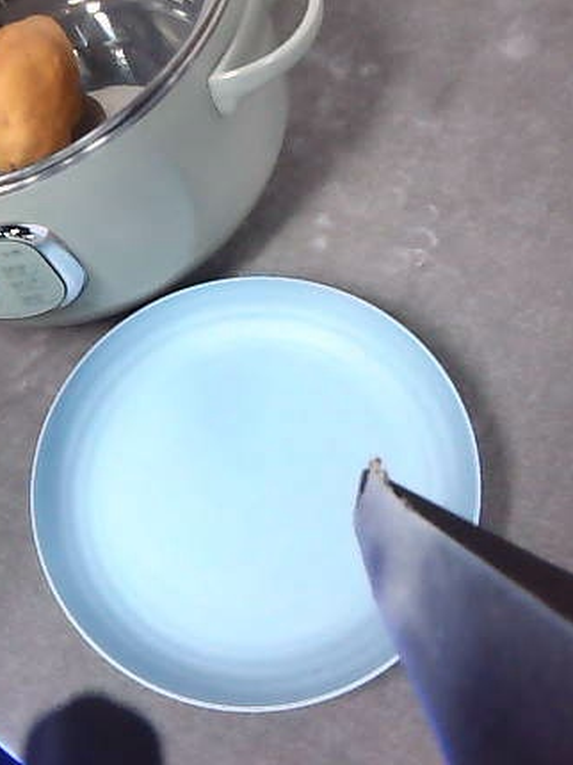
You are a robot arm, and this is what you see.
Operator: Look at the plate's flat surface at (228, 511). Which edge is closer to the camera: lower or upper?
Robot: The lower edge.
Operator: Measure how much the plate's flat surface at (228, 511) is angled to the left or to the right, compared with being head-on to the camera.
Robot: To the left by 12 degrees.
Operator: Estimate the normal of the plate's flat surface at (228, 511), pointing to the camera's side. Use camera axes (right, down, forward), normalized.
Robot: [-0.15, -0.39, -0.91]
